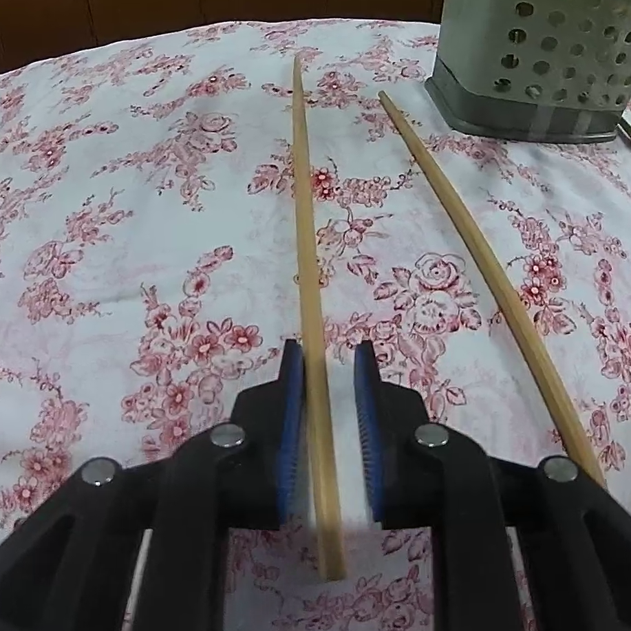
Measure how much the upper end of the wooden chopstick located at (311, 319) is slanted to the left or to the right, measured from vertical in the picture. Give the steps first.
Ends: upper (296, 56); lower (333, 580)
Result: to the left by 4°
